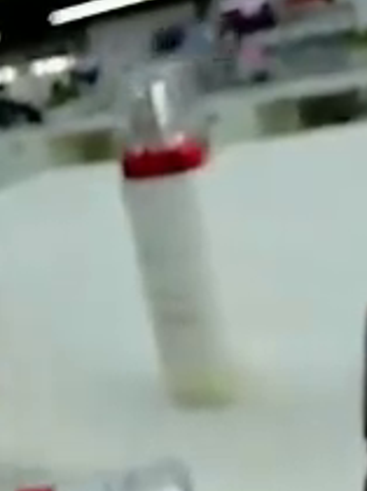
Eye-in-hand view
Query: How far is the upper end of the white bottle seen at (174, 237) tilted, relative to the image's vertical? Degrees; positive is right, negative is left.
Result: -8
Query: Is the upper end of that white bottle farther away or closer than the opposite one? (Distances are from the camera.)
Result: Closer.
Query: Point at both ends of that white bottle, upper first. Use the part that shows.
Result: (151, 66) and (197, 407)
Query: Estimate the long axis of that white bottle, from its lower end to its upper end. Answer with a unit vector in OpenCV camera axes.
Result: x=-0.13, y=-0.95, z=-0.27
